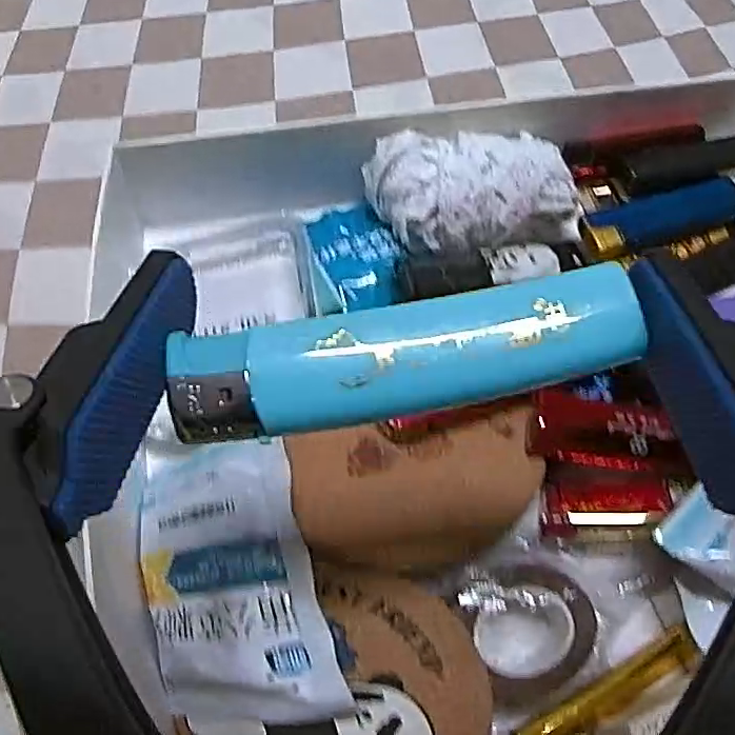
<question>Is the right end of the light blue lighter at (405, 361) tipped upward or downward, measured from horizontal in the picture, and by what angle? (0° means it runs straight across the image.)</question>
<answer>11 deg upward</answer>
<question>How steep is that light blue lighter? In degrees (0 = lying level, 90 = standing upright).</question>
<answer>5 deg</answer>
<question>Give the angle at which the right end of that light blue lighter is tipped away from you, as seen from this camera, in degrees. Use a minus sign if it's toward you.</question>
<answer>5</answer>
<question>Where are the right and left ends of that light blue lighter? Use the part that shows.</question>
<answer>(639, 302) and (168, 396)</answer>
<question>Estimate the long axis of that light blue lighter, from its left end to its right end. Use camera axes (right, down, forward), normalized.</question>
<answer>x=0.98, y=-0.19, z=0.01</answer>
